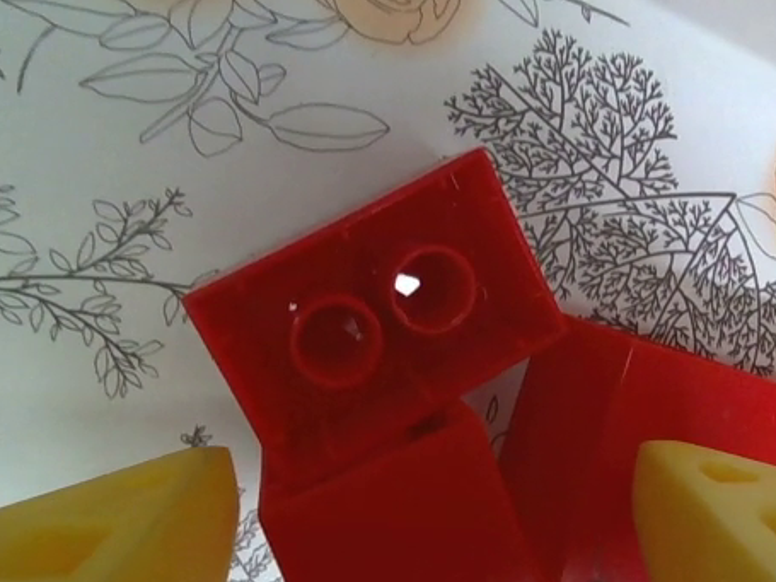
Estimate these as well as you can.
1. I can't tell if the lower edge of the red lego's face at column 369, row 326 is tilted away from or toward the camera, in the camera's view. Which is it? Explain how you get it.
Normal (right, down, forward): x=0.14, y=0.15, z=-0.98
Result: Away
